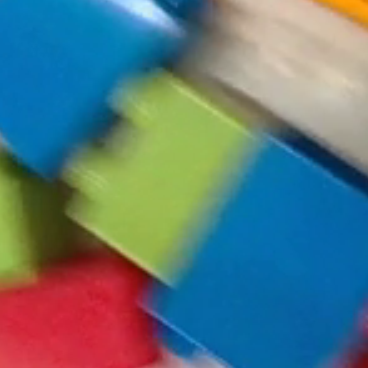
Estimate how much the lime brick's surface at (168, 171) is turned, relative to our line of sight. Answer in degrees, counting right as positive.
-15
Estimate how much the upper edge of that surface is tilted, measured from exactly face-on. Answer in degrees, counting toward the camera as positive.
3
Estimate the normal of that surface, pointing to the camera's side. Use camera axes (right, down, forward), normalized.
(-0.25, 0.06, -0.97)
